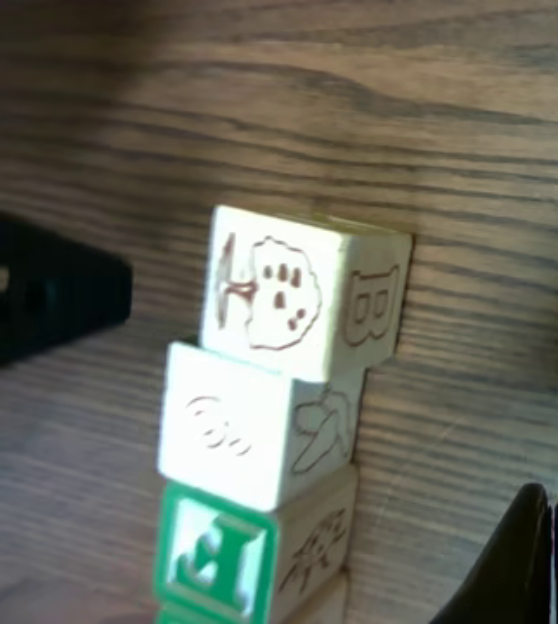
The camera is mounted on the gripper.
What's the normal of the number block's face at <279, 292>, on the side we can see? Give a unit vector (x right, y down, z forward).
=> [-0.61, 0.12, -0.79]
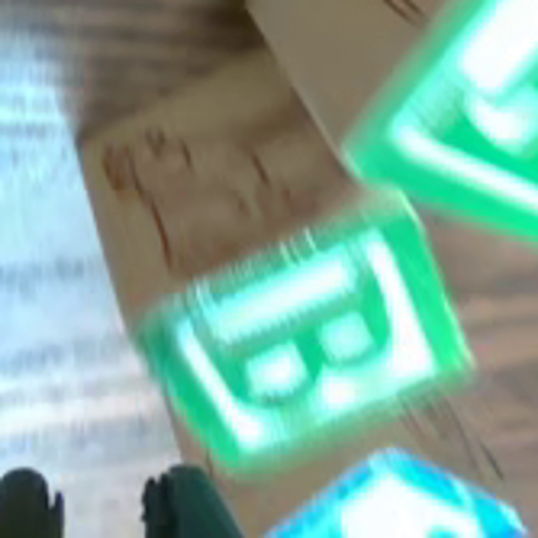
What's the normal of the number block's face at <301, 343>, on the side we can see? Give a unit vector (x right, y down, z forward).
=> [0.28, 0.67, -0.69]
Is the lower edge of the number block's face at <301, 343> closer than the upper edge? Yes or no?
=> no
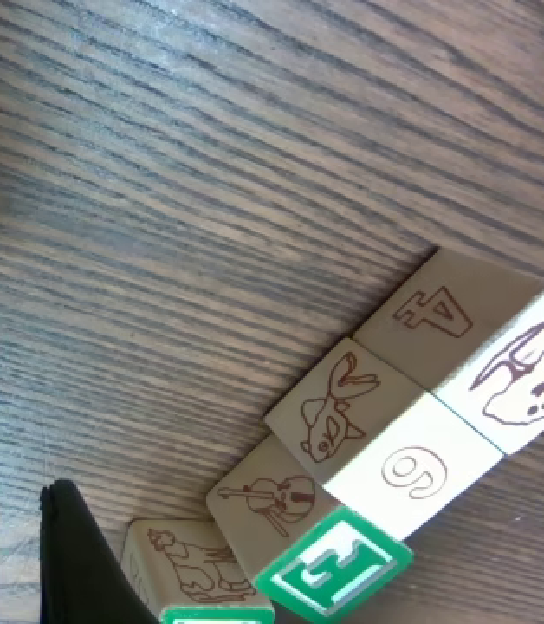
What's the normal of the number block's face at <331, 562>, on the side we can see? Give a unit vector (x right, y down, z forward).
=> [0.45, 0.37, -0.82]
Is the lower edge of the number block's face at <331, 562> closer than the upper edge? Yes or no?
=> no
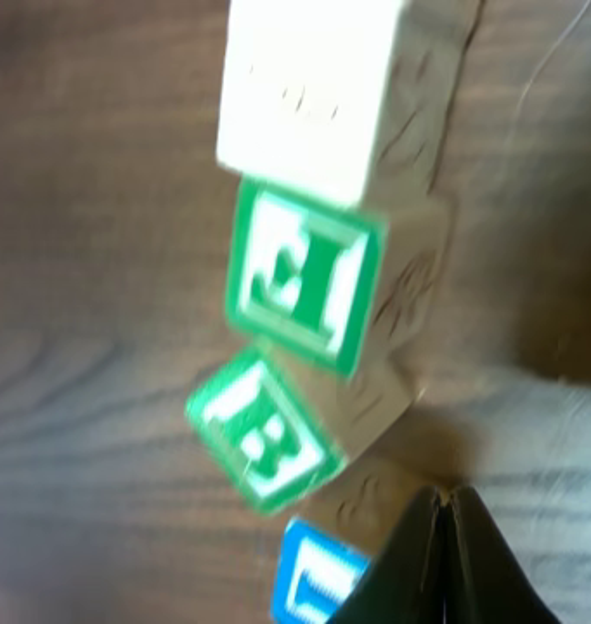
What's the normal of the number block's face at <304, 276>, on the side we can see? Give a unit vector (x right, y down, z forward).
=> [-0.58, 0.26, -0.77]
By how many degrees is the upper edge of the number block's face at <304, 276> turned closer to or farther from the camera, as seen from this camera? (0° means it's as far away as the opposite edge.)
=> 15 degrees closer
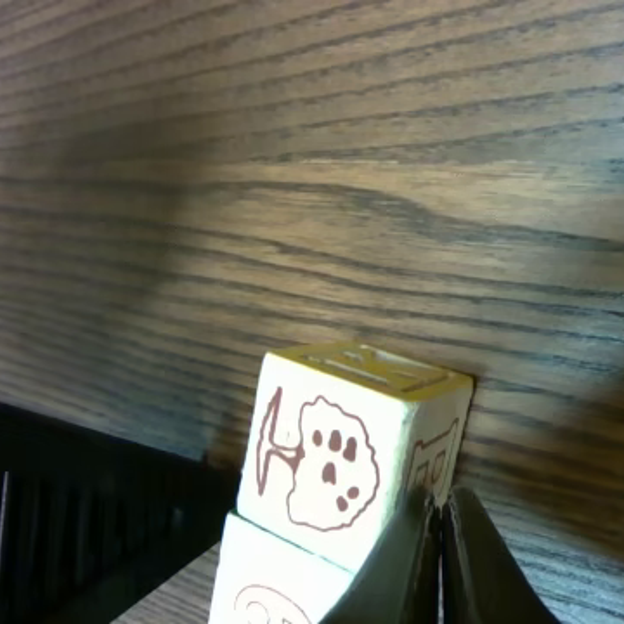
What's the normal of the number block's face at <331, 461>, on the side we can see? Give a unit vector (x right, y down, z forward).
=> [-0.55, 0.02, -0.84]
